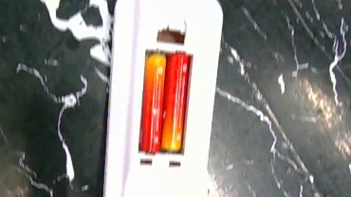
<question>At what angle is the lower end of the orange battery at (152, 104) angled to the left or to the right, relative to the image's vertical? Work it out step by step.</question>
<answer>Ends: lower (149, 152); upper (155, 53)
Result: 4° left</answer>
